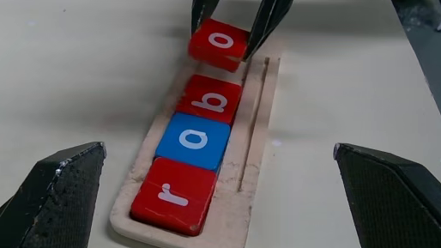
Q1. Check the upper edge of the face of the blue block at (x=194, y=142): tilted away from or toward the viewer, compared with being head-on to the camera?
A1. Away.

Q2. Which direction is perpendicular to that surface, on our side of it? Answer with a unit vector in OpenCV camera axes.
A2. x=0.09, y=-0.69, z=-0.72

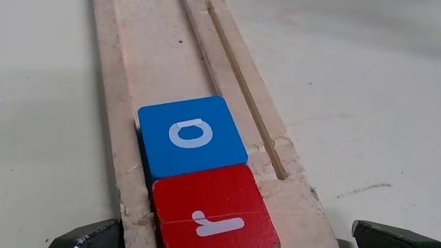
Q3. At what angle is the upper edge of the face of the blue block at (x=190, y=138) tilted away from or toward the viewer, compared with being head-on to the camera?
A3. 43 degrees away.

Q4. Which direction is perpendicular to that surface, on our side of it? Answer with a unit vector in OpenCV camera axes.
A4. x=0.05, y=-0.71, z=-0.70

